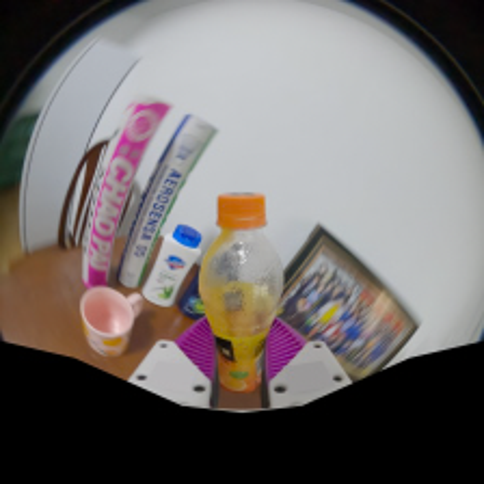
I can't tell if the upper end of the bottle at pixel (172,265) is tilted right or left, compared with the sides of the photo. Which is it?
Right.

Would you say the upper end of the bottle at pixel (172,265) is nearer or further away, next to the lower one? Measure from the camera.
Nearer.

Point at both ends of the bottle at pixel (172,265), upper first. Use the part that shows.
(192,228) and (154,303)

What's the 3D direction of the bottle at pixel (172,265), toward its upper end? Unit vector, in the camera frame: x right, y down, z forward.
[0.55, -0.78, -0.32]

